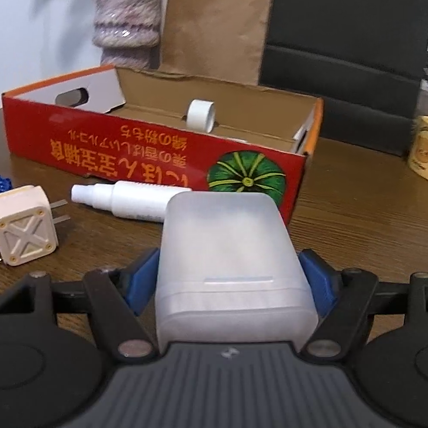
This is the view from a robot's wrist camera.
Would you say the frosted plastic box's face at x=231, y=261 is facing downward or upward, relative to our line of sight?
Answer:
Up.
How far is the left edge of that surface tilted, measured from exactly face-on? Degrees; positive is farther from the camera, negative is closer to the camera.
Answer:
-4
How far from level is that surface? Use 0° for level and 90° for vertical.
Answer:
6 deg.
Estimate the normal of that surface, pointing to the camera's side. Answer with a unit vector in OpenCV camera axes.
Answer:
x=0.02, y=-0.87, z=-0.49
